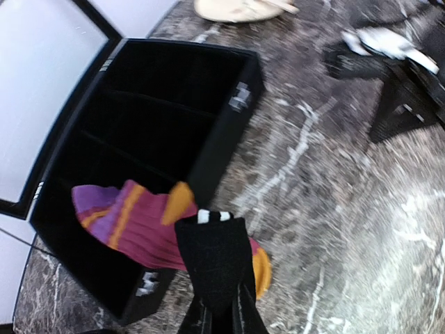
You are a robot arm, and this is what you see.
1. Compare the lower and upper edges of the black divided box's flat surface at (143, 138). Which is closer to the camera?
lower
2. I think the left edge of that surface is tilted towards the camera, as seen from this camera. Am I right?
no
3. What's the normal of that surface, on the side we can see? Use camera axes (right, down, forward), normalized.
x=-0.22, y=-0.29, z=-0.93
